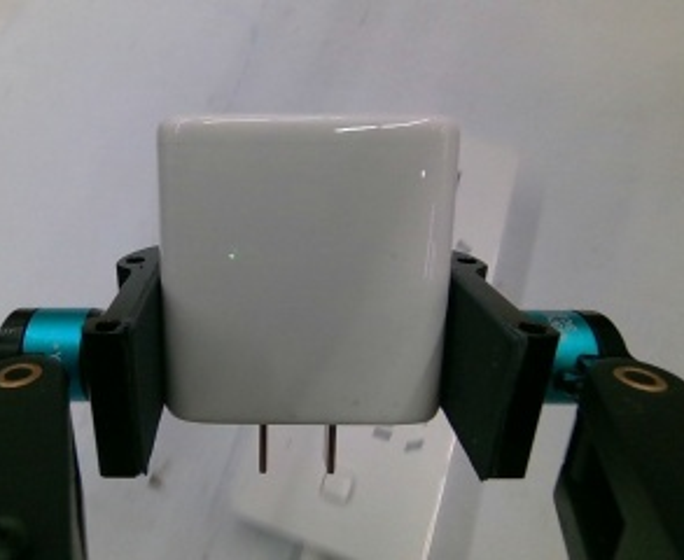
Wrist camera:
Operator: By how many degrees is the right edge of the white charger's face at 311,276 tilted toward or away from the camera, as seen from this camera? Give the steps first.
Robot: Normal (right, down, forward): x=0.14, y=0.16, z=-0.98
Result: Away from the camera by 5°.
